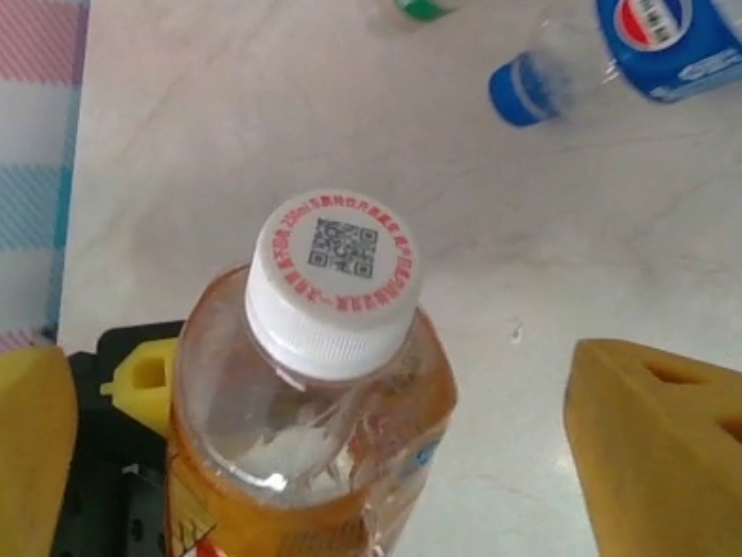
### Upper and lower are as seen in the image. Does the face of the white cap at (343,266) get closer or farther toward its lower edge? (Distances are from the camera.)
closer

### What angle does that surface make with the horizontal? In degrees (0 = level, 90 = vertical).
64°

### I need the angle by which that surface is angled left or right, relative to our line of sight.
right by 9°

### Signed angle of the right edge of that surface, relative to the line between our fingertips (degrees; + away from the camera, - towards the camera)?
6

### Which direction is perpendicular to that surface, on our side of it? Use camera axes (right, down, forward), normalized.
x=0.16, y=-0.53, z=-0.83

